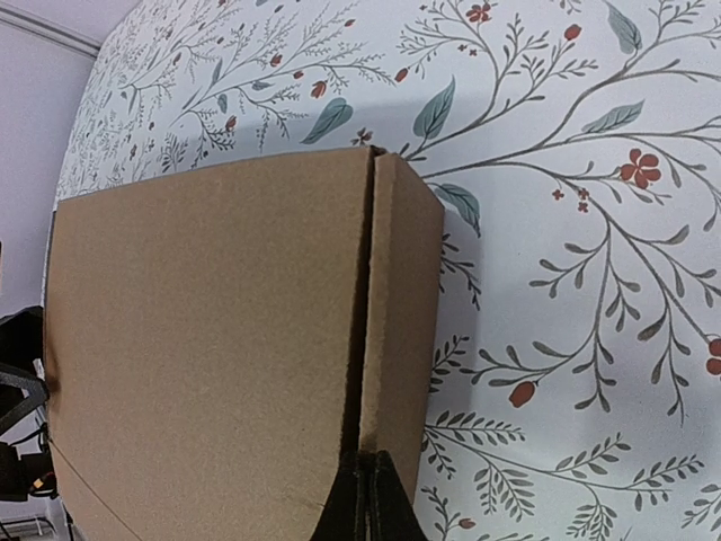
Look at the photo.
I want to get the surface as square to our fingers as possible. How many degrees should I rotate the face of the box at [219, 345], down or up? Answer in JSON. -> {"turn": "down", "degrees": 32}
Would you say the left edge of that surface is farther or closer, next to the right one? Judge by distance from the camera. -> Farther
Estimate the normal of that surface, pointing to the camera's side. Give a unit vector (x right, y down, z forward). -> (-0.46, -0.10, -0.88)
